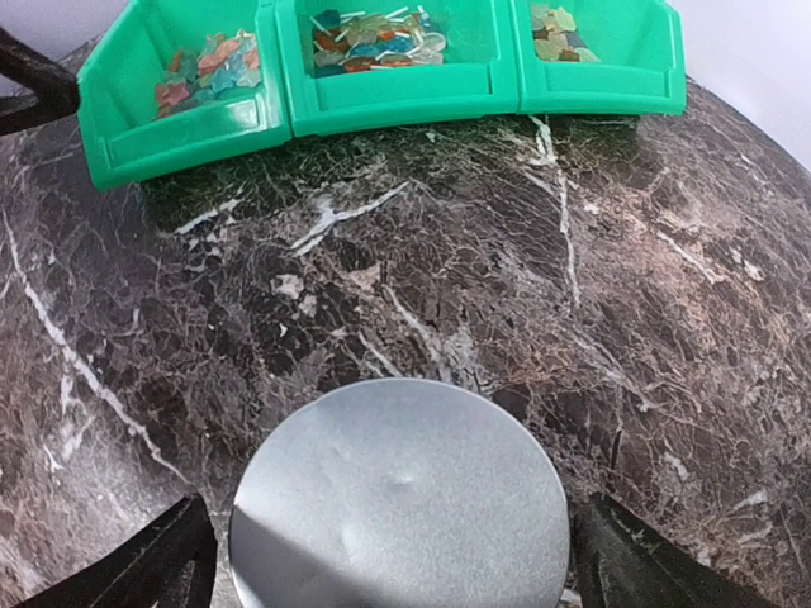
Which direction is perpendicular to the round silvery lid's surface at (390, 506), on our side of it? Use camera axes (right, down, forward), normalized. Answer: (-0.02, -0.48, -0.88)
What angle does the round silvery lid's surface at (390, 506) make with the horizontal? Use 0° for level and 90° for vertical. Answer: 1 degree
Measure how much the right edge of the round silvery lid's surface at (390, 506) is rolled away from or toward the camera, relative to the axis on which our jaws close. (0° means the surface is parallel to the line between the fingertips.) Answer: Toward the camera by 2 degrees
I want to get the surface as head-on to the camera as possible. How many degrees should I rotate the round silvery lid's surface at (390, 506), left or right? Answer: Turn it right by 3 degrees
